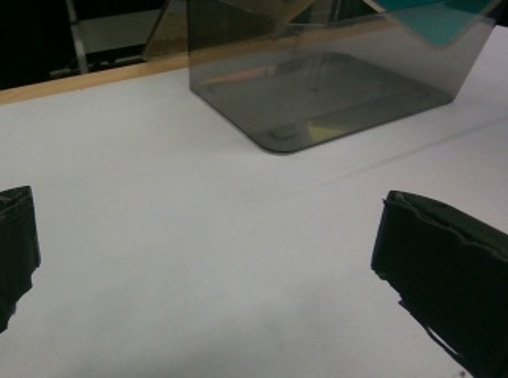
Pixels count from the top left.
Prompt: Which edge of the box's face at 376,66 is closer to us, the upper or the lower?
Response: Upper.

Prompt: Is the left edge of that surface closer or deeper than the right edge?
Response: Closer.

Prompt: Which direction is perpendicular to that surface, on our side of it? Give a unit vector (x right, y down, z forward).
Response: (0.56, 0.58, -0.59)

